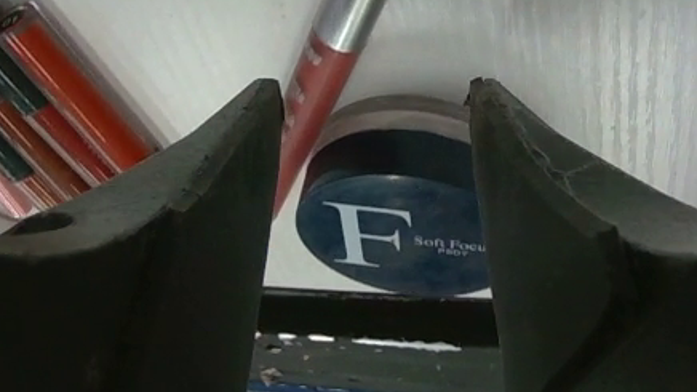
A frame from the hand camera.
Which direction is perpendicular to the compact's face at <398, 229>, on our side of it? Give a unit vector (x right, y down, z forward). [-0.19, 0.81, -0.55]
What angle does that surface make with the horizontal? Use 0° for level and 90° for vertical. 2 degrees
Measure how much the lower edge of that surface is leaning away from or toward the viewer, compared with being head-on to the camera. 58 degrees away
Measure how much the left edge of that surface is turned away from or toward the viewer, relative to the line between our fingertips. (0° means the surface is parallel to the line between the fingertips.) 9 degrees away
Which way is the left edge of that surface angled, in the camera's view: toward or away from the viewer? away
